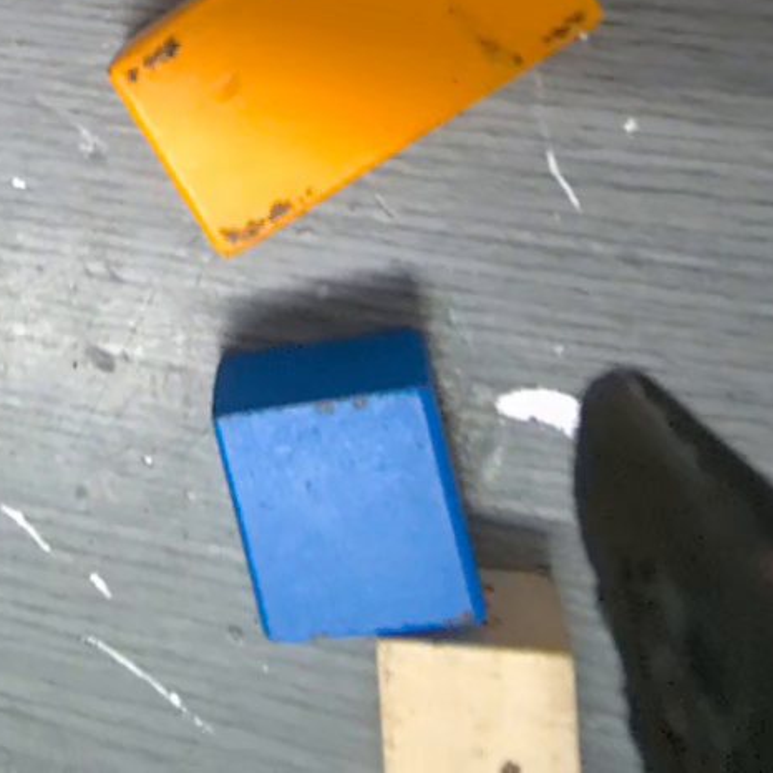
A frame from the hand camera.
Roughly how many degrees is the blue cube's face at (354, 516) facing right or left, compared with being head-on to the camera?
0 degrees
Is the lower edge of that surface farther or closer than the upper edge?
Farther
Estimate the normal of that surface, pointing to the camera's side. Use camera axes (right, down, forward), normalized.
[0.03, 0.49, -0.87]
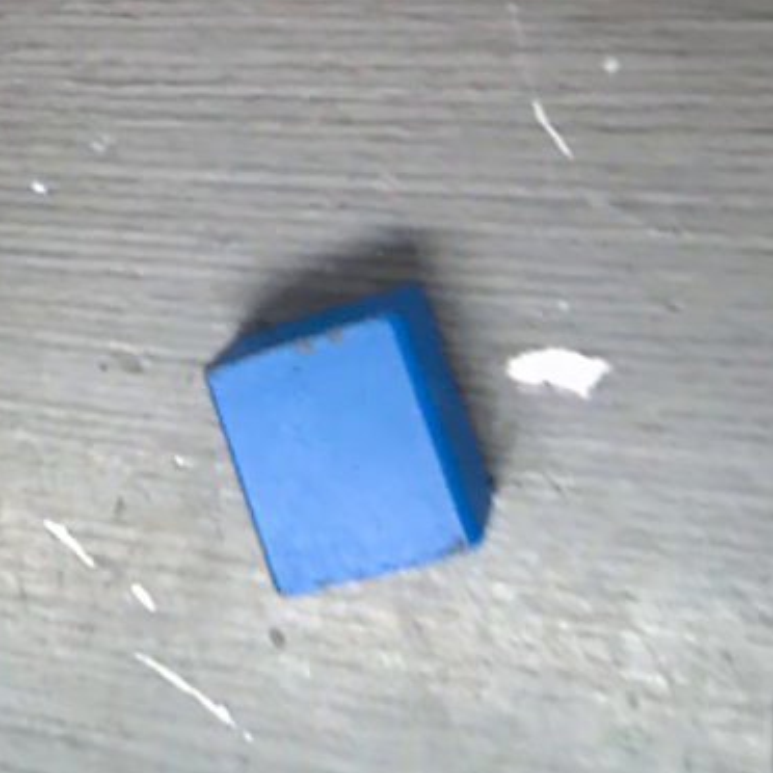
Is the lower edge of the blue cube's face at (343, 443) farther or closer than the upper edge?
Farther
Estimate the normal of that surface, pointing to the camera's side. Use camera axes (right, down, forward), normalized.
[-0.22, 0.31, -0.92]
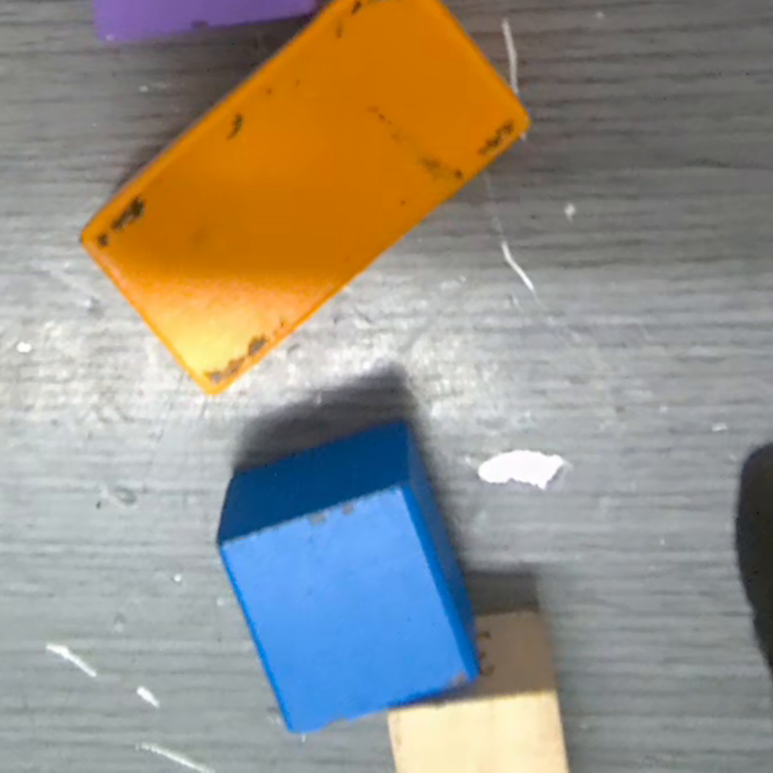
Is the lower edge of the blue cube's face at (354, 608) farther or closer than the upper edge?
Farther
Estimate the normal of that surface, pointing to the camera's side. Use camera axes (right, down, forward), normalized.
[0.01, 0.51, -0.86]
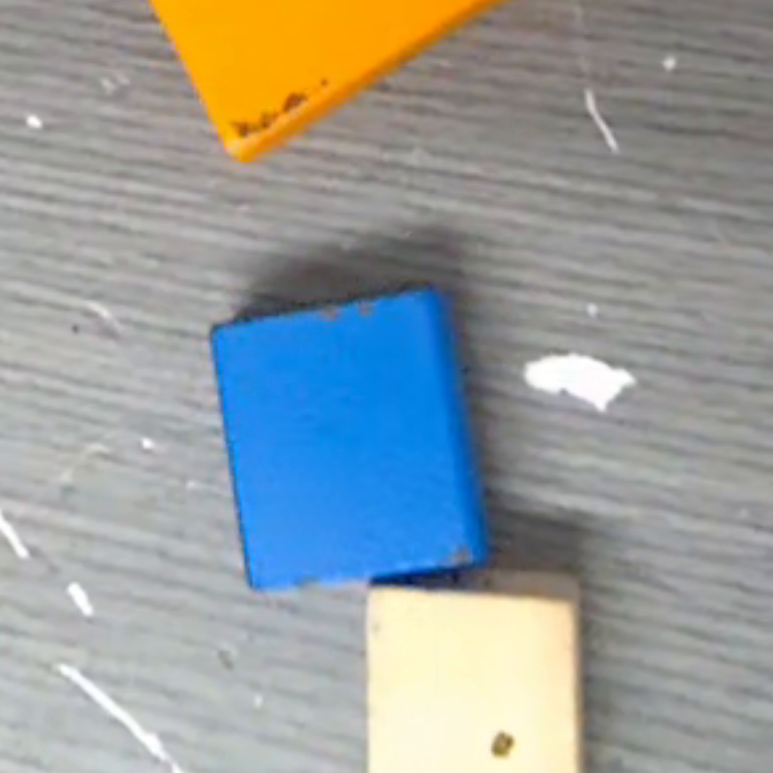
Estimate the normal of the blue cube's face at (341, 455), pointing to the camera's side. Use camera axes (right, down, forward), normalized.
[-0.13, 0.11, -0.99]
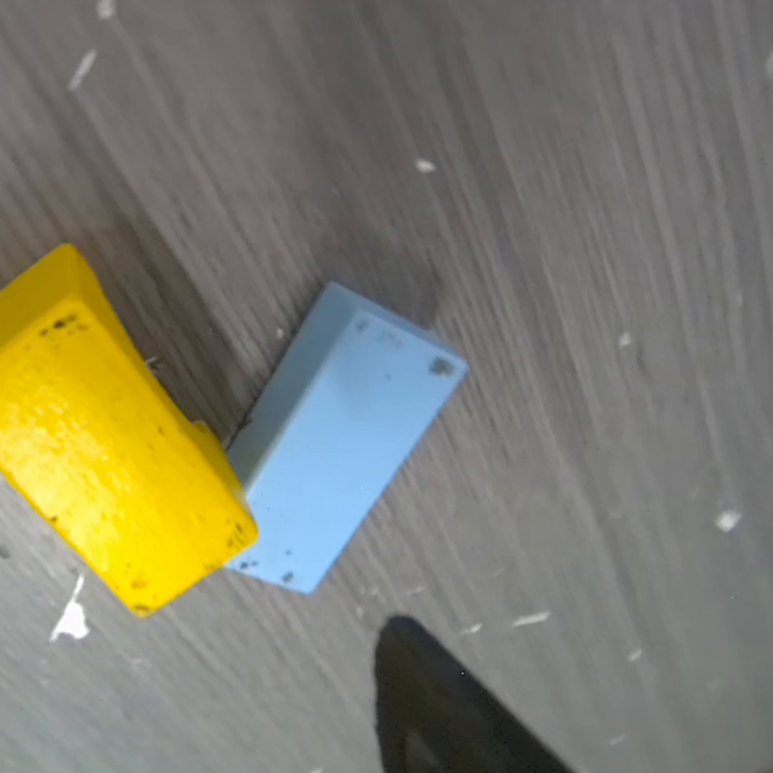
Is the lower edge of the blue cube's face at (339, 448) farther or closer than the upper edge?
Farther
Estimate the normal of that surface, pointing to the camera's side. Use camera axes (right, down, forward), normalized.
[0.46, 0.48, -0.75]
